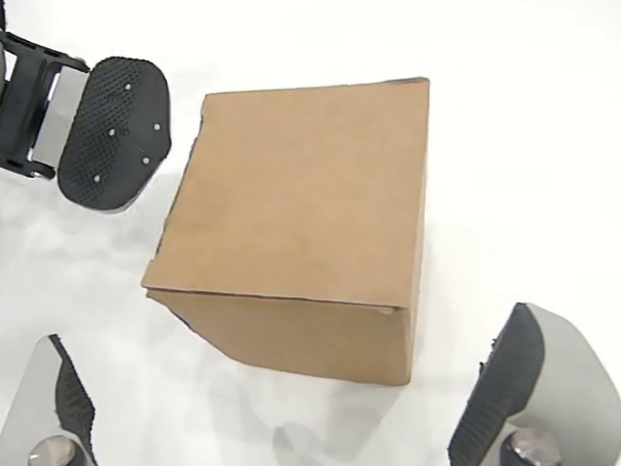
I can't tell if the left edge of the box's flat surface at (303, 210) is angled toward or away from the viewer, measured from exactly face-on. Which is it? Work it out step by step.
Normal (right, down, forward): x=-0.22, y=-0.47, z=-0.85
Result: Away from the viewer
